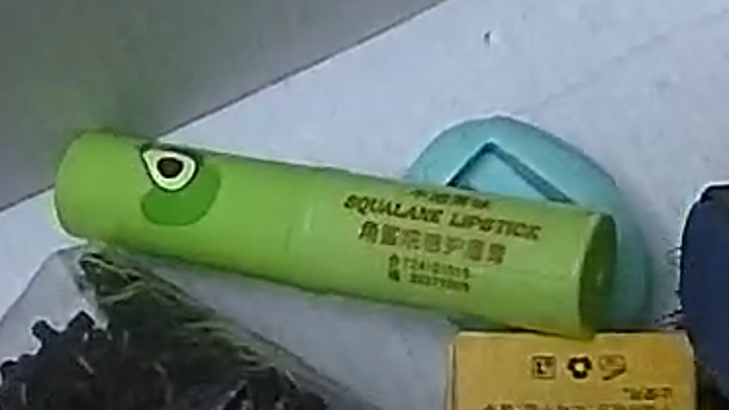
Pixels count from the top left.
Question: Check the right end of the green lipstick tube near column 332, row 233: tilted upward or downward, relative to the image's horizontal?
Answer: Downward

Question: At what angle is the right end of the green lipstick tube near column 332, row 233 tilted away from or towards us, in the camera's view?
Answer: Towards us by 23 degrees

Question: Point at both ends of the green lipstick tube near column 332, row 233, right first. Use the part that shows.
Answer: column 610, row 280 and column 56, row 177

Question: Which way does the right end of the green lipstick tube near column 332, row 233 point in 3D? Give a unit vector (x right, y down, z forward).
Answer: [0.92, 0.16, -0.37]

